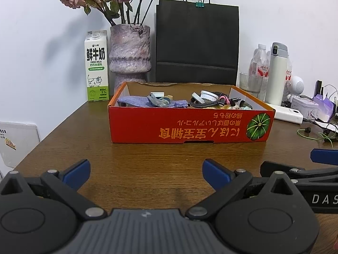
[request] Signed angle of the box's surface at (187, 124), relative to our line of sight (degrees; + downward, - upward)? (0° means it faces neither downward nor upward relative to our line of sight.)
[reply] 28
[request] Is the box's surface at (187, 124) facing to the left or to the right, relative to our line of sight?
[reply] To the right.
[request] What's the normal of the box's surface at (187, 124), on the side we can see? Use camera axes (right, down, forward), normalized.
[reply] (0.09, 0.48, -0.87)
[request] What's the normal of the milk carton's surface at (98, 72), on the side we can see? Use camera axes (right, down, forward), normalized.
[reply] (0.24, 0.42, -0.88)
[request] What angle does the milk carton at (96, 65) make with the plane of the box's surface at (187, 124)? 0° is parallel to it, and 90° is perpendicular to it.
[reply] 4 deg.
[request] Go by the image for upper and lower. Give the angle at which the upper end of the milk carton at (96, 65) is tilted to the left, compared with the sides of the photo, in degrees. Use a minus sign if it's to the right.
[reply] 2
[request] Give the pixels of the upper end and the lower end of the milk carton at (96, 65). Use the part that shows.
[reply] (96, 30) and (98, 100)
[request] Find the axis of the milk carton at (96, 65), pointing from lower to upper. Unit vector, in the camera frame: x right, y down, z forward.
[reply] (0.06, -0.91, -0.41)
